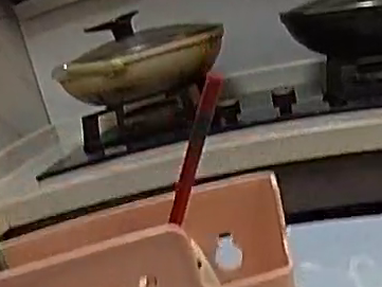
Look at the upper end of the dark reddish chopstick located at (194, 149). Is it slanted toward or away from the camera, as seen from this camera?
Toward the camera
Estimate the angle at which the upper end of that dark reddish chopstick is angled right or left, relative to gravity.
27 deg right
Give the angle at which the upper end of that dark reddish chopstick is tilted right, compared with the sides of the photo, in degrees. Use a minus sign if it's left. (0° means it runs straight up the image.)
15
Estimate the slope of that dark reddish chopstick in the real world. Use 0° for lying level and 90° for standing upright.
63 deg
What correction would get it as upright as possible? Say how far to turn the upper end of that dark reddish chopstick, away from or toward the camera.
Turn it 6 deg away from the camera
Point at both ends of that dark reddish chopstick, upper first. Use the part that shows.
(216, 73) and (174, 226)
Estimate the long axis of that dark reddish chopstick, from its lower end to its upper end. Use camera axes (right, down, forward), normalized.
x=0.23, y=-0.94, z=-0.24
